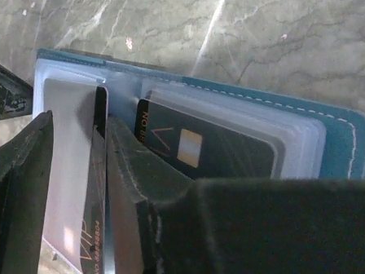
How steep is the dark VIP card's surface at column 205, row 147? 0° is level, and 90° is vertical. 2 degrees.
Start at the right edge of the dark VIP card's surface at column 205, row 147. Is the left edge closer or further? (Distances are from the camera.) Further.
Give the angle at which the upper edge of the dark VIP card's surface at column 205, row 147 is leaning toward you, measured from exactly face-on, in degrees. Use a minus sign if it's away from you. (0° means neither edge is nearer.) 13
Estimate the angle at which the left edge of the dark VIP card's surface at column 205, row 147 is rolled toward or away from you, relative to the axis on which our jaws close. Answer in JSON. {"direction": "away", "degrees": 51}
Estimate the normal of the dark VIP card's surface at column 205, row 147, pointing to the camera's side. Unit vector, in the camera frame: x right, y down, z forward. (-0.60, 0.17, -0.78)
